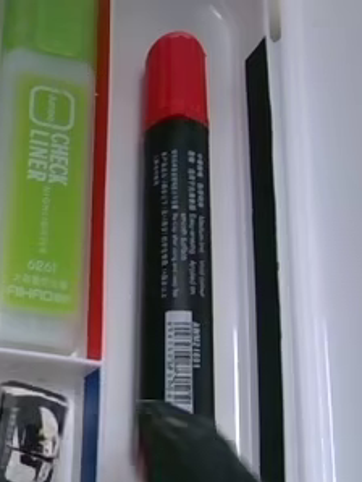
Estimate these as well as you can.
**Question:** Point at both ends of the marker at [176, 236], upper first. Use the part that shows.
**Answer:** [174, 32] and [177, 417]

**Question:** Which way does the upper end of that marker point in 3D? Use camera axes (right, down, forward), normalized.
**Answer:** [-0.03, -0.87, 0.48]

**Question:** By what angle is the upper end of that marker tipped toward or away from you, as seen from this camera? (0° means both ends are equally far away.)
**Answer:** away from me by 32°

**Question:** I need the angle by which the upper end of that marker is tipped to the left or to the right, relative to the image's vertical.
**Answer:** 0°

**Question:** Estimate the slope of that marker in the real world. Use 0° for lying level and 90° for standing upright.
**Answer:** 2°

